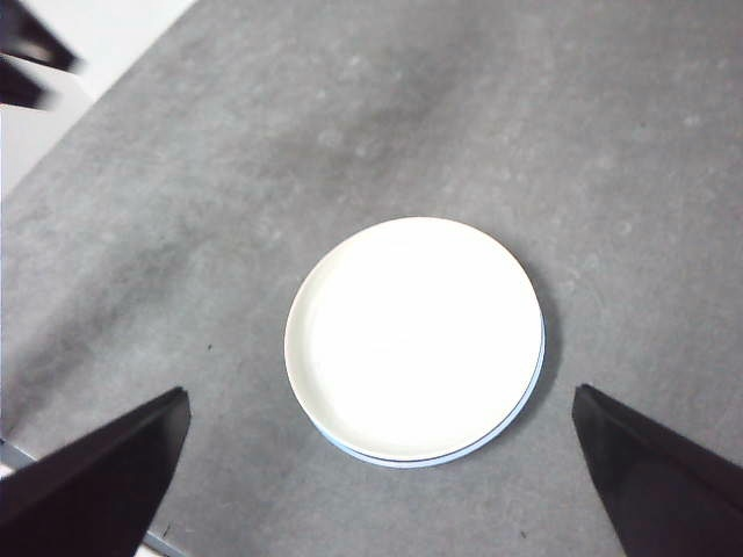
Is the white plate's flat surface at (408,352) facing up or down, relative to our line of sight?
Up
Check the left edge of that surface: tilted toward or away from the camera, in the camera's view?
Away
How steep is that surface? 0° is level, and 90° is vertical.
6°
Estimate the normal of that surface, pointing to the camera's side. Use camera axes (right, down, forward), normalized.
x=-0.20, y=-0.51, z=-0.84
